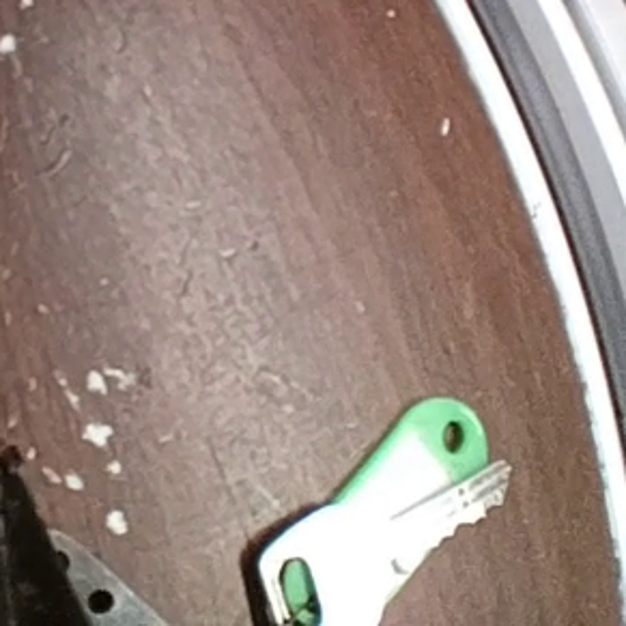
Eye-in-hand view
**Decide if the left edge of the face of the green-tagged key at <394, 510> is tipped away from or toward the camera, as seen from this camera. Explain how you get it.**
Normal (right, down, forward): x=0.49, y=-0.16, z=-0.86
Result: toward

